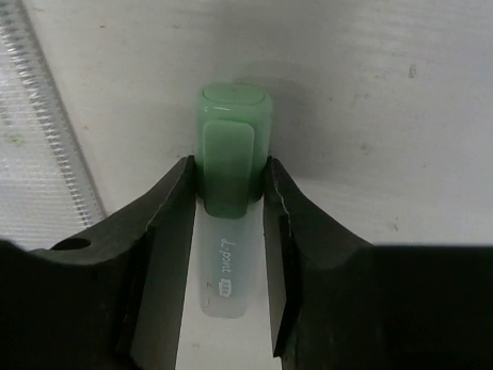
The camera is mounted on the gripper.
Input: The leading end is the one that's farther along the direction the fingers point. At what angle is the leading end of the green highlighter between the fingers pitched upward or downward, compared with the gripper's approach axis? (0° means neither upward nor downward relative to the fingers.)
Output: upward by 73 degrees
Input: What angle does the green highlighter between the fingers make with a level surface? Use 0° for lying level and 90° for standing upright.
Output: 1 degree
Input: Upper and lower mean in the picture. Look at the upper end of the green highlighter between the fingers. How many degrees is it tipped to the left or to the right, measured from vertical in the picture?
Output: to the right by 3 degrees
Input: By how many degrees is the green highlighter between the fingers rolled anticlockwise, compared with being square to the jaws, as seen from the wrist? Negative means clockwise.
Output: -3
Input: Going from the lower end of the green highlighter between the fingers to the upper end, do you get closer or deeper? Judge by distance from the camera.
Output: closer
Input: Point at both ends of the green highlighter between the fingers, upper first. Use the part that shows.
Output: (237, 84) and (224, 316)
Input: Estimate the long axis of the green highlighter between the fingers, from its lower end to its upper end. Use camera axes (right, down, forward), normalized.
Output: (0.06, -0.73, -0.68)
